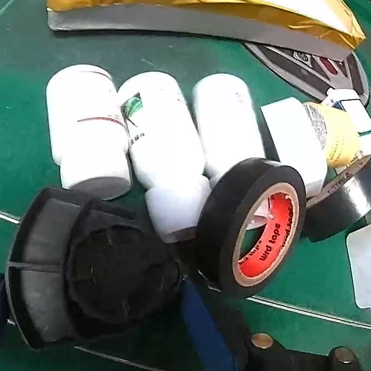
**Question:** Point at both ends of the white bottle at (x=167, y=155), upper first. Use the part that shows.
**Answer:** (x=145, y=73) and (x=184, y=240)

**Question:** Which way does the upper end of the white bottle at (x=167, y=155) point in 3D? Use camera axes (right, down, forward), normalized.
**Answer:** x=-0.21, y=-0.96, z=0.18

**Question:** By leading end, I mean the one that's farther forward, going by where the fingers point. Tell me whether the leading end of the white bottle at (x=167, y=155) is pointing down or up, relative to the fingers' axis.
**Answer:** up

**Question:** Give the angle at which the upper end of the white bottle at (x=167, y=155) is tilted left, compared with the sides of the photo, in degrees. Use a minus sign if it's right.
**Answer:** 13

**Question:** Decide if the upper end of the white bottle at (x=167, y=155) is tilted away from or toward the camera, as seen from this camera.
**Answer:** away

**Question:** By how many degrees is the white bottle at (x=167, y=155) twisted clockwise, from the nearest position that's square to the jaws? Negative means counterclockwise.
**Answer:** -10

